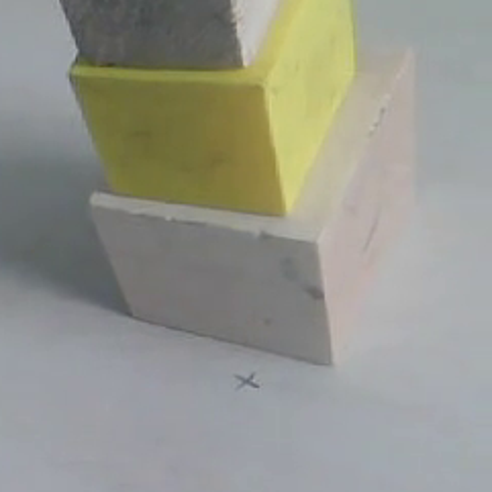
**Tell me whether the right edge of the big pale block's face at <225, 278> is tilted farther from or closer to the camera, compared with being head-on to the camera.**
Closer to the camera.

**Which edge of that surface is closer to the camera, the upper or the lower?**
The upper edge.

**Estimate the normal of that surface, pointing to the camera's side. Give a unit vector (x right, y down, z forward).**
[-0.37, 0.78, -0.50]

